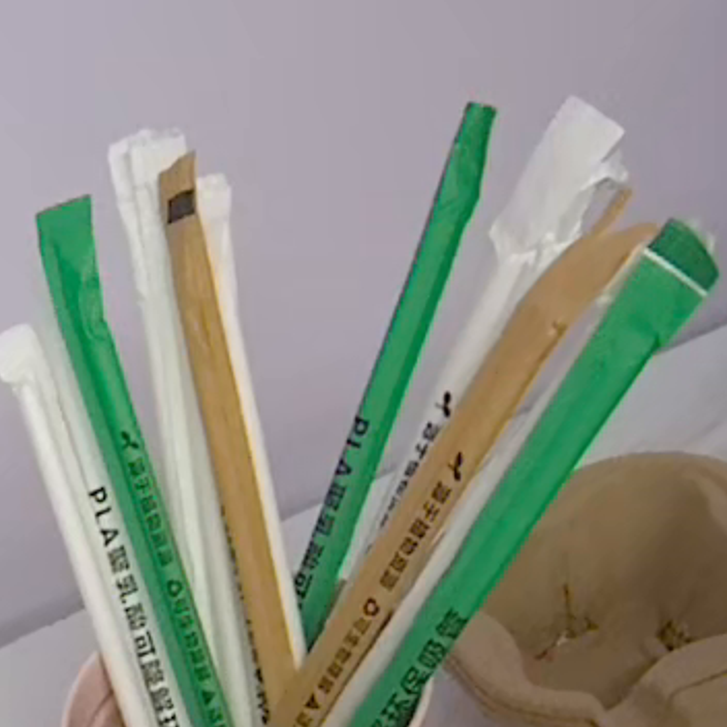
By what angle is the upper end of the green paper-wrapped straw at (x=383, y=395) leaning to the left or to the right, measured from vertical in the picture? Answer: 20° right
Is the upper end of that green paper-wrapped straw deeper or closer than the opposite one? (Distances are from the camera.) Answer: closer
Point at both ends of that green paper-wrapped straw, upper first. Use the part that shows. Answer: (x=491, y=106) and (x=291, y=643)
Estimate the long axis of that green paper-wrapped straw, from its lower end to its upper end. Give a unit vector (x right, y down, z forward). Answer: (0.31, -0.93, -0.19)
